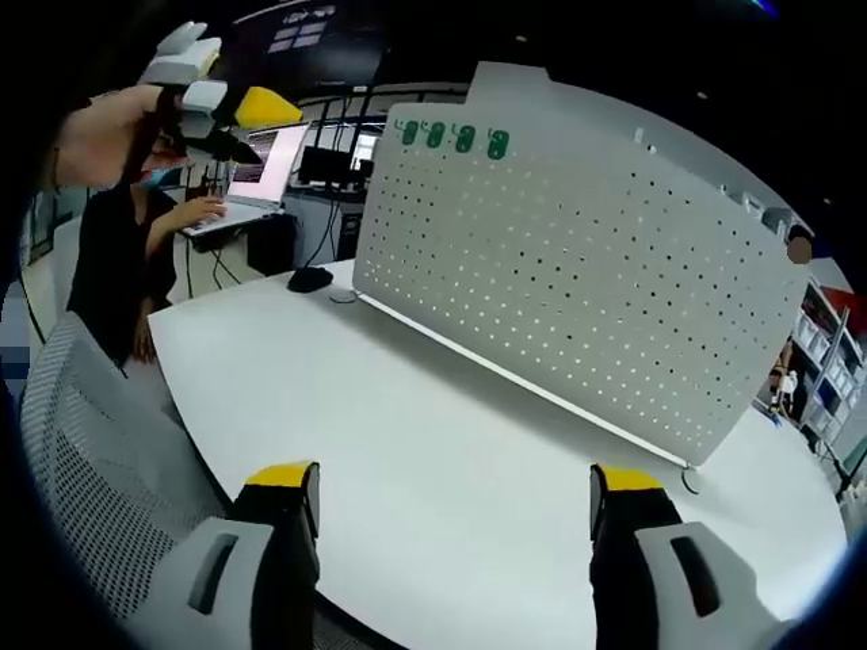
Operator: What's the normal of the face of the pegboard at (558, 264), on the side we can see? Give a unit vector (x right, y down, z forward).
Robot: (-0.53, 0.28, -0.80)
